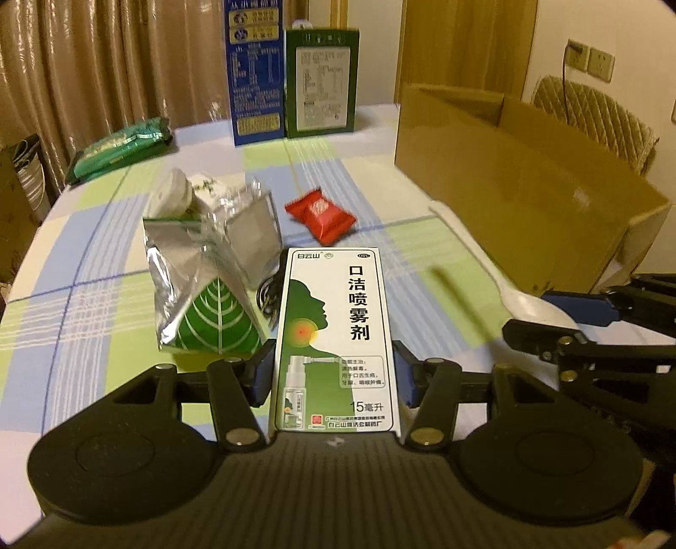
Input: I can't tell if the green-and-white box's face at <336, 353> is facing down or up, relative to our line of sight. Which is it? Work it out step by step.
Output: Normal (right, down, forward): [-0.03, -0.67, -0.75]
Result: Up.
